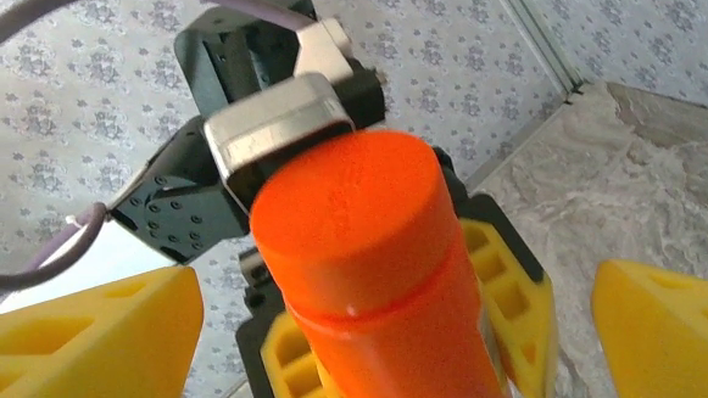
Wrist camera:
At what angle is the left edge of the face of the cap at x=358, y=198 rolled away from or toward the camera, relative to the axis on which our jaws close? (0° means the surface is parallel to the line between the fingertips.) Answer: 14 deg away
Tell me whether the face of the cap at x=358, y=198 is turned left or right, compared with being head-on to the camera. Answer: Left
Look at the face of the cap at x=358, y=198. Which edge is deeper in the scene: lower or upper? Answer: Upper
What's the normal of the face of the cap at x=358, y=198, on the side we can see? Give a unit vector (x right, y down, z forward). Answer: x=-0.30, y=-0.73, z=-0.61
